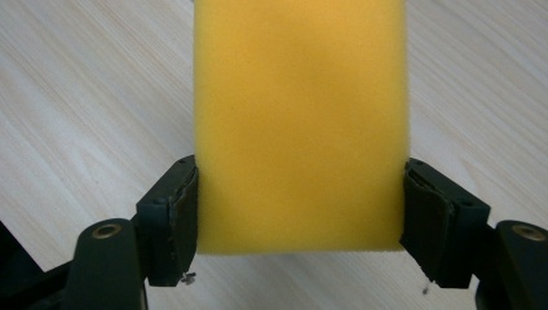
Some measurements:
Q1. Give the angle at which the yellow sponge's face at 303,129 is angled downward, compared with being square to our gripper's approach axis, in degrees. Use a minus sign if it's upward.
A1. -16

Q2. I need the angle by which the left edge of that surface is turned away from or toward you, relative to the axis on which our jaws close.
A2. Away by 1 deg

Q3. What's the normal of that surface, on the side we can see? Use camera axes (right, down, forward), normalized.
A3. x=-0.02, y=0.03, z=-1.00

